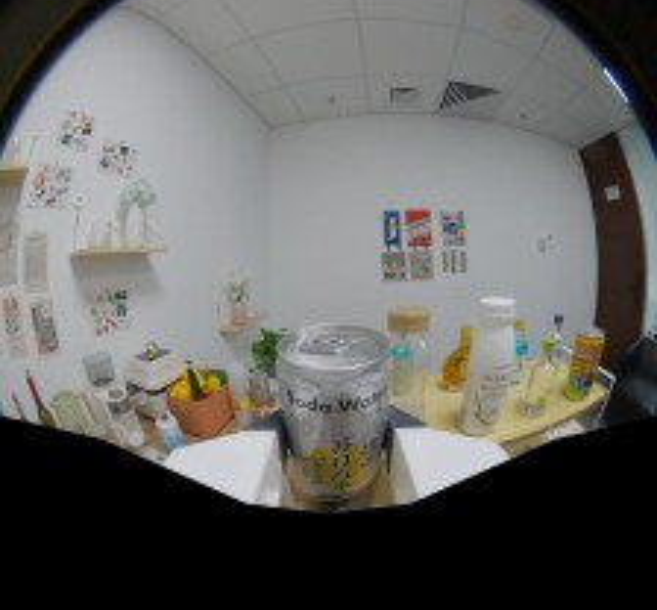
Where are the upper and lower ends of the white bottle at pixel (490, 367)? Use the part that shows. (498, 297) and (474, 435)
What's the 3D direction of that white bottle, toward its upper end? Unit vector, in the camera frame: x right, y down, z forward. x=0.01, y=-0.99, z=-0.11
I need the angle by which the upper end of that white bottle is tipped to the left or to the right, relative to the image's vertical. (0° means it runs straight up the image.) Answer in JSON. {"direction": "right", "degrees": 10}
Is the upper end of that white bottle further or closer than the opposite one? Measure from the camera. closer
